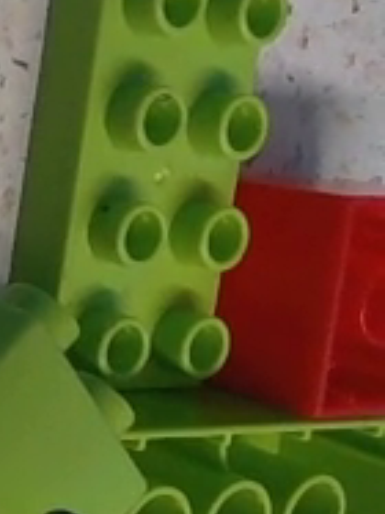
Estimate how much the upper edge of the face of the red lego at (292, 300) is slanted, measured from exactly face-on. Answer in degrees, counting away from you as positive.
-2
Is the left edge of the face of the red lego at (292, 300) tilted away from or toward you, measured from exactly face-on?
away from me
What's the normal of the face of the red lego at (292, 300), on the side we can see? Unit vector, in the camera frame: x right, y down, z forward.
[-0.49, 0.00, -0.87]
